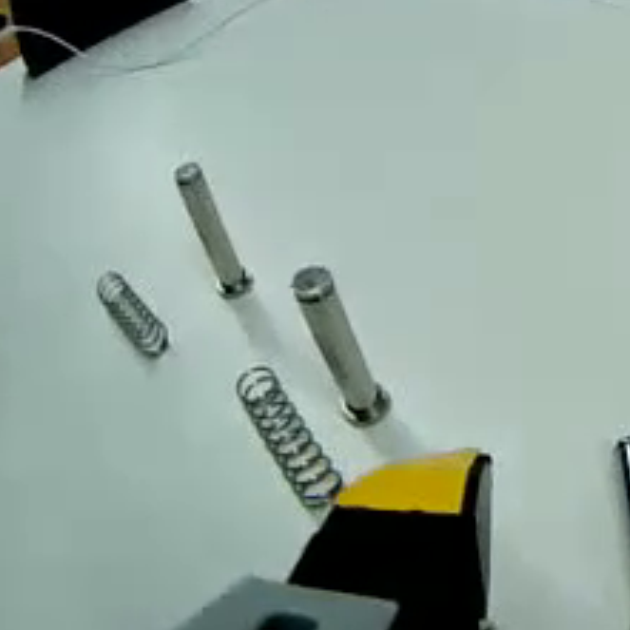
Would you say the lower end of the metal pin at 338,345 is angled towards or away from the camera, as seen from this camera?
Away from the camera
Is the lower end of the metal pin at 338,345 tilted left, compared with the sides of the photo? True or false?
False
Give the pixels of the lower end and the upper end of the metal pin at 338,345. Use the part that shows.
374,421 and 305,268
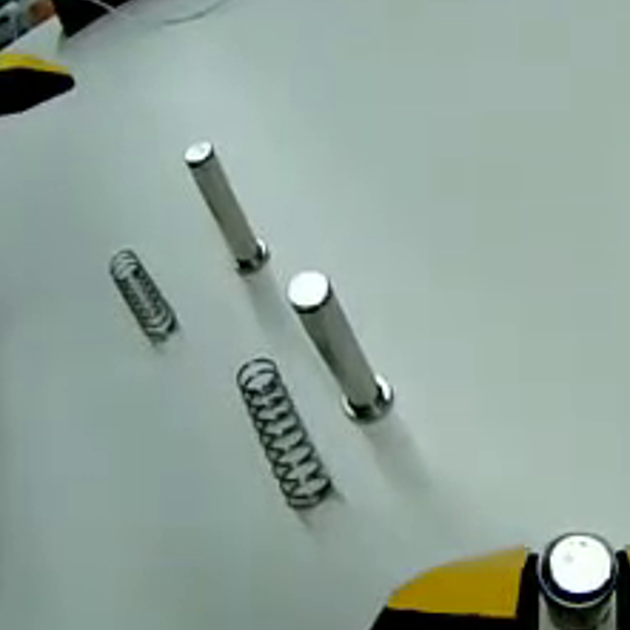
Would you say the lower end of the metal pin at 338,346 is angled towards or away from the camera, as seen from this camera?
Away from the camera
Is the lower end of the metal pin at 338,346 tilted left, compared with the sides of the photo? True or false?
False
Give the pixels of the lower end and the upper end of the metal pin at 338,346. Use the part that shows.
378,417 and 300,273
